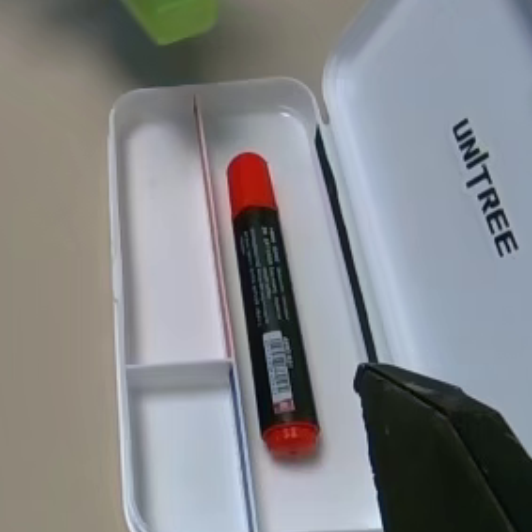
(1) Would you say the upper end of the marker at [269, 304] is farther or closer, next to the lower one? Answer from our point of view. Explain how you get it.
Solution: Ends: upper [246, 153]; lower [292, 455]
Axis, lower to upper (right, down, forward): (-0.13, -0.80, 0.58)
Result: farther
